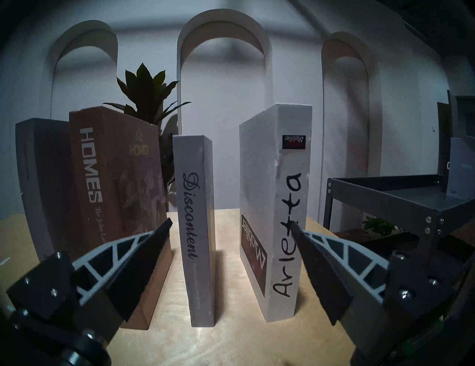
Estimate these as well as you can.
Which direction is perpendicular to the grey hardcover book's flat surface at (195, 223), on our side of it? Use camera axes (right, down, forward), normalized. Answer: (0.08, 0.19, -0.98)
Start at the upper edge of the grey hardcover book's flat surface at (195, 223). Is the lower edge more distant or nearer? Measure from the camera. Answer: more distant
